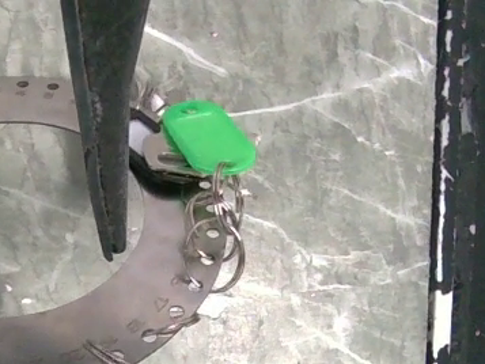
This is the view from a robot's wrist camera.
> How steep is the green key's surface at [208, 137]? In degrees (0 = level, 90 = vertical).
39°
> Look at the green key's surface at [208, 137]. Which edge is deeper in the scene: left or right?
right
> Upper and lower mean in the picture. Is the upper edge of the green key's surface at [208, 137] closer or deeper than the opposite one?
deeper
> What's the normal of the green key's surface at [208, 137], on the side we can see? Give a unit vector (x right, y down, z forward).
[0.21, -0.67, -0.72]
